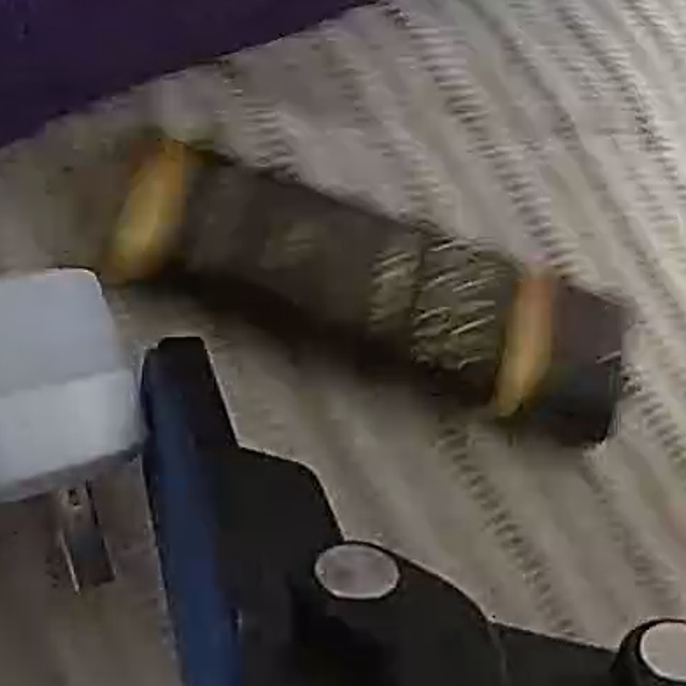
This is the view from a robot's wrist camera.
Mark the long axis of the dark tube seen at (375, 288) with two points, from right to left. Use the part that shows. (629, 387) and (120, 185)
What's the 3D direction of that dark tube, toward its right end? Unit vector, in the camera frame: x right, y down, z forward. [0.90, 0.36, 0.23]
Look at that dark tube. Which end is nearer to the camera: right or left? left
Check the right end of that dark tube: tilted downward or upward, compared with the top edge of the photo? down
